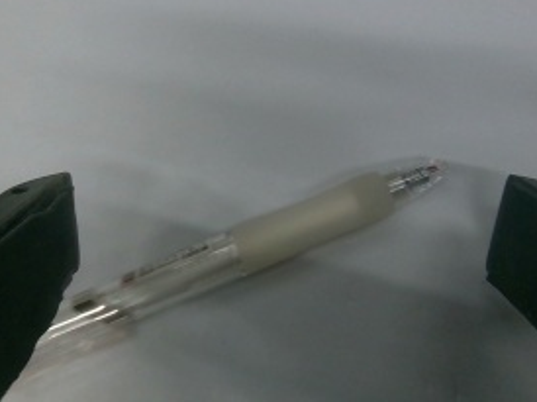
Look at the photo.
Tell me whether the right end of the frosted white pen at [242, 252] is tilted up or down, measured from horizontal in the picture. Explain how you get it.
Ends: right [445, 166]; left [25, 342]
Result: up

